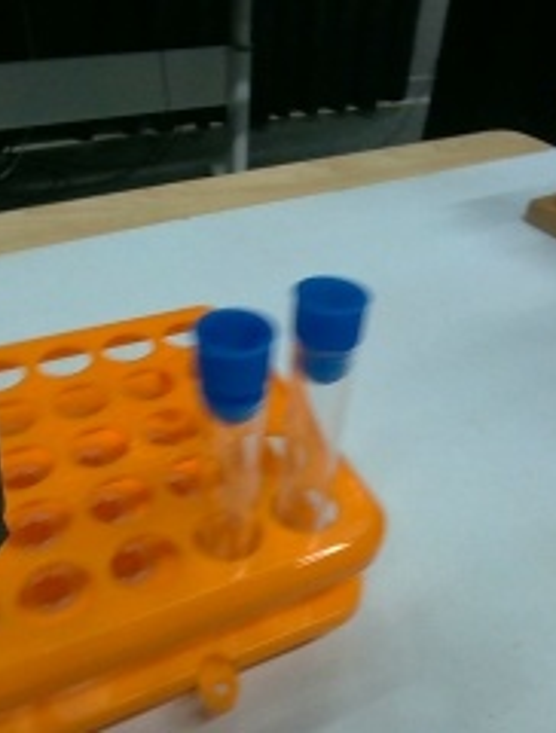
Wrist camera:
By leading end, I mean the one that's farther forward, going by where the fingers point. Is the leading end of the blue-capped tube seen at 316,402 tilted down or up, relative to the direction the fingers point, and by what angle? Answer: Down by 67°.
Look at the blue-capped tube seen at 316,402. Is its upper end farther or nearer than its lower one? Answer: Nearer.
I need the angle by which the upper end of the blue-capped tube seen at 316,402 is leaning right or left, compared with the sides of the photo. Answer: Right by 7°.
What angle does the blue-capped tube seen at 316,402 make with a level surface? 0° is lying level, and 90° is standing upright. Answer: 88°.
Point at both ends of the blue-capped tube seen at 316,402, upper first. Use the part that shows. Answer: 332,276 and 300,530
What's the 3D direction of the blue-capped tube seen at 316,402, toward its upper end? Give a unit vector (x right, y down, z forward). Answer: [0.05, -0.76, -0.64]
